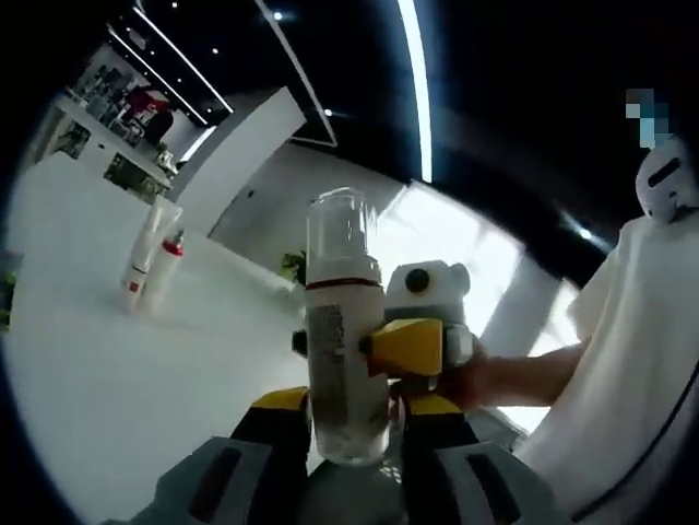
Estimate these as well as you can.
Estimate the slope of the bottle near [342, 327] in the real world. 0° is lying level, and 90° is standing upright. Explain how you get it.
Ends: upper [338, 188]; lower [350, 465]
Axis, lower to upper (right, down, forward): (-0.04, -0.97, 0.25)
Up: (0.59, -0.80, 0.09)
Result: 51°
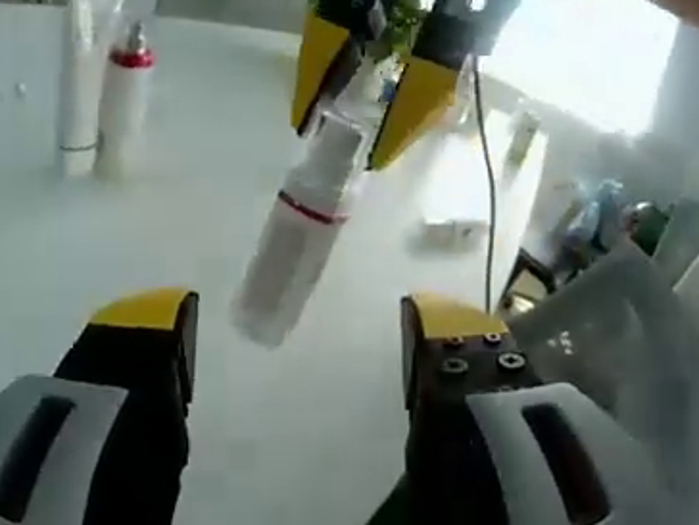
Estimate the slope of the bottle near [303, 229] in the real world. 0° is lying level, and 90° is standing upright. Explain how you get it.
Ends: upper [351, 117]; lower [252, 340]
Axis, lower to upper (right, down, forward): (0.40, -0.79, -0.46)
Up: (0.36, -0.74, -0.57)
Result: 83°
